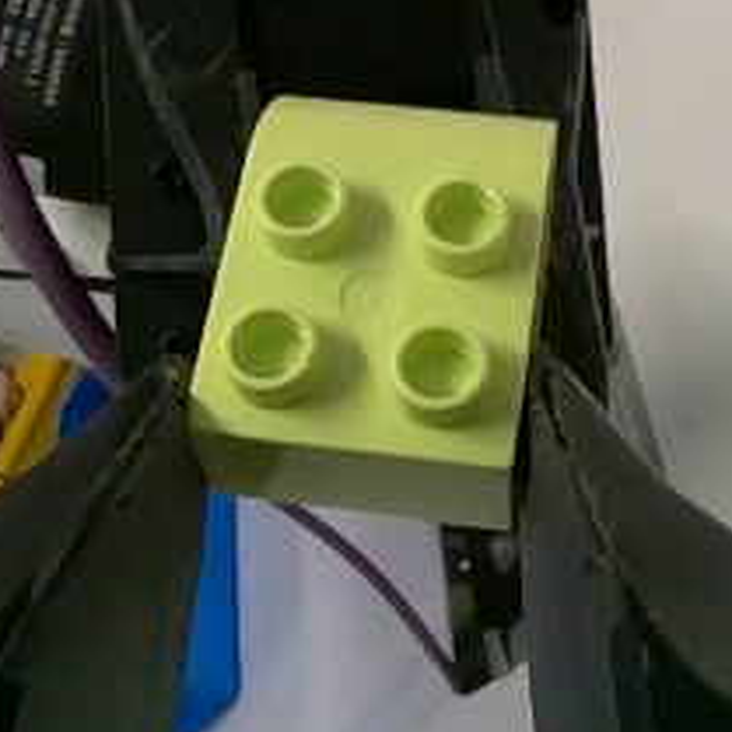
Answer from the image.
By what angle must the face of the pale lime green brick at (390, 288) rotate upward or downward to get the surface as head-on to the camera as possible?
turn it down by 25 degrees
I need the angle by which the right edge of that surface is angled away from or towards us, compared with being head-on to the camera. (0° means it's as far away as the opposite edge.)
towards by 2 degrees
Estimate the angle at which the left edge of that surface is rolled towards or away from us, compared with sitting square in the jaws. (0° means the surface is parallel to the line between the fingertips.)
away by 1 degree
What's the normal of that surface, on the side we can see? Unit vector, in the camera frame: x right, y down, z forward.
(-0.05, -0.37, -0.93)
